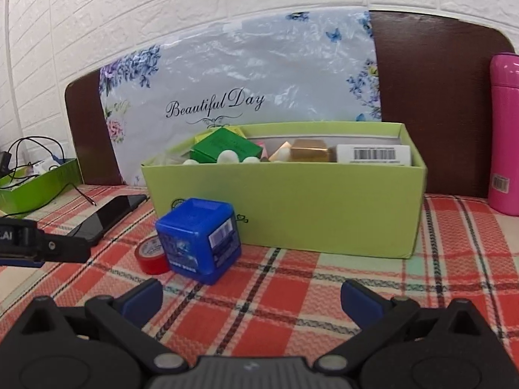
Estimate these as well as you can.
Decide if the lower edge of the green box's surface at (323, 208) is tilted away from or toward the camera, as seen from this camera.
away from the camera
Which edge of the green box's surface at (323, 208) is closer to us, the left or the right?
the right edge
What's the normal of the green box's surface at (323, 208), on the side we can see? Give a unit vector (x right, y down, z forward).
(-0.33, 0.47, -0.82)
